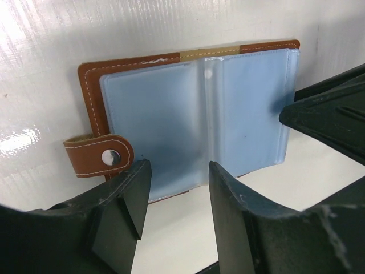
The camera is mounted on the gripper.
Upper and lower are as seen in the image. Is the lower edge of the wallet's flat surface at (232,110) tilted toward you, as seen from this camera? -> No
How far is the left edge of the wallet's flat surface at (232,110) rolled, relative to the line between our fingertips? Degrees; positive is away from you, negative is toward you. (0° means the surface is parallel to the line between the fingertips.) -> -22
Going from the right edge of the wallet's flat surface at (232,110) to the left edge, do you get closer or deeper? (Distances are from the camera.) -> Closer
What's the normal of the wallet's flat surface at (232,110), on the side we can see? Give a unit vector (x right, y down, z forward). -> [0.35, 0.38, -0.85]
